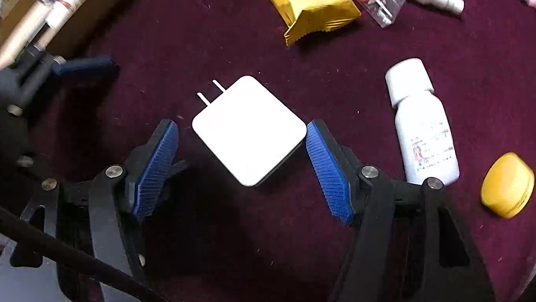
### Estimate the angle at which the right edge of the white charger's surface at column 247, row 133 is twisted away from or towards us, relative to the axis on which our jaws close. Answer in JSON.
{"direction": "towards", "degrees": 7}

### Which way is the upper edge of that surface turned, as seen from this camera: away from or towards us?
Away

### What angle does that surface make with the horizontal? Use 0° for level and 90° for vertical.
2 deg

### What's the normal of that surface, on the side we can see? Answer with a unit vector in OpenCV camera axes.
[-0.02, -0.19, -0.98]

